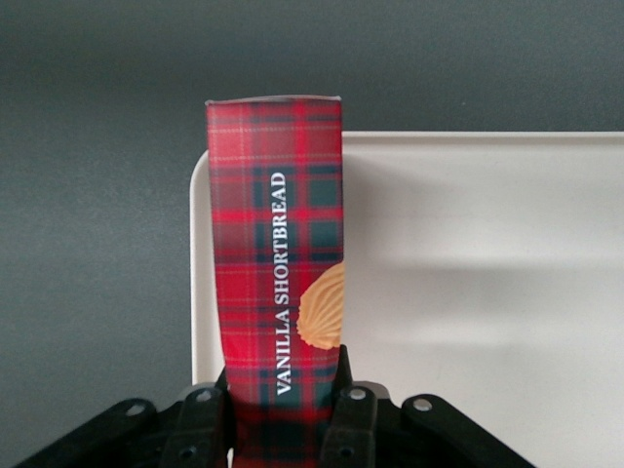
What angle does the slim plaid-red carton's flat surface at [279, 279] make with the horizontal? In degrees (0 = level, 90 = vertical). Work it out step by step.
Normal (right, down, forward): x=-0.02, y=0.09, z=-1.00
Up: x=0.00, y=-0.01, z=-1.00
Result: 6 degrees
